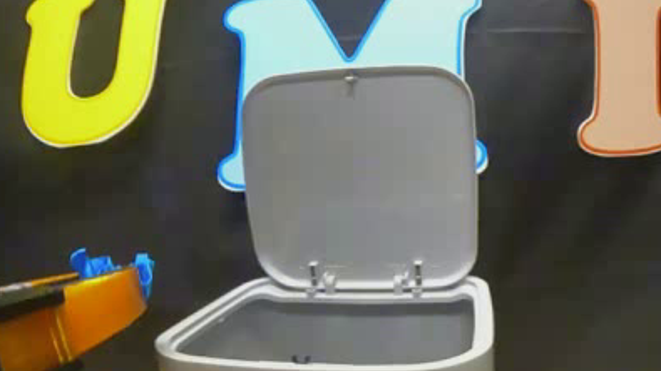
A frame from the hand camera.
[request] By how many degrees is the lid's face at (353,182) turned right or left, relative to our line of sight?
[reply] Left by 13 degrees.
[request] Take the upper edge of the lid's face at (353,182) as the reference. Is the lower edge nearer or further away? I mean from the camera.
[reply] Further away.
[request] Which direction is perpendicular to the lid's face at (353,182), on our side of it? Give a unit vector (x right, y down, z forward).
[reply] x=-0.26, y=0.19, z=-0.95
